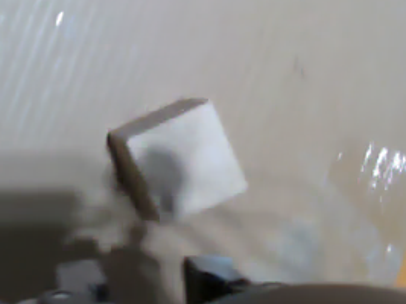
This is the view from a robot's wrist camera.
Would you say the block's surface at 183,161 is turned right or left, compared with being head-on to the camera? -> right
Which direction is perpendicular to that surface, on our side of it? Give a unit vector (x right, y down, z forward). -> x=0.29, y=0.08, z=-0.95
